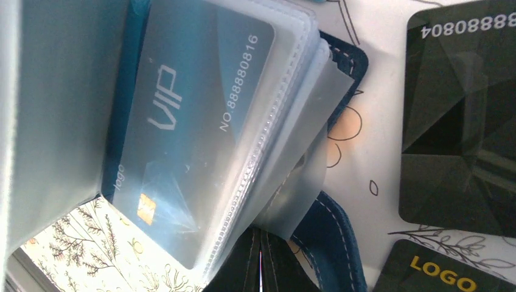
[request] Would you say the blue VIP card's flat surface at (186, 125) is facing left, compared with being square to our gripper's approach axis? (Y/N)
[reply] Y
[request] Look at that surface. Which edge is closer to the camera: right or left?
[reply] right
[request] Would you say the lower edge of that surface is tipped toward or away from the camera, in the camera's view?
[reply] away
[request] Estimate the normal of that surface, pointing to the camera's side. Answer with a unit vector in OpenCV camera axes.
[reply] (-0.42, 0.21, -0.88)
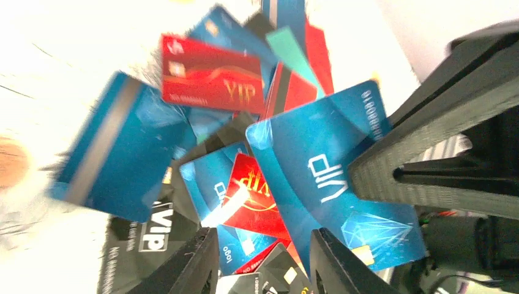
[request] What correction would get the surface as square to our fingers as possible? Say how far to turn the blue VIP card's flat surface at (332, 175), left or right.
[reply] turn it 1 degree right
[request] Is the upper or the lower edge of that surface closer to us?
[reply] upper
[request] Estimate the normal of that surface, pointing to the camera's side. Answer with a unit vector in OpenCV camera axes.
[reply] (-0.04, 0.27, -0.96)
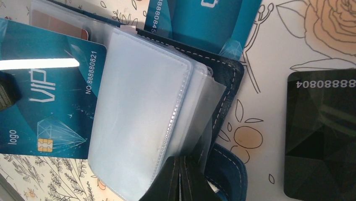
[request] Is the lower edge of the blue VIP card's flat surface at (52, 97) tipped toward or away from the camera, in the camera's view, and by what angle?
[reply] 20 degrees away
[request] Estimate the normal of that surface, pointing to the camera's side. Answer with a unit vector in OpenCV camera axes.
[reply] (0.24, 0.34, -0.91)
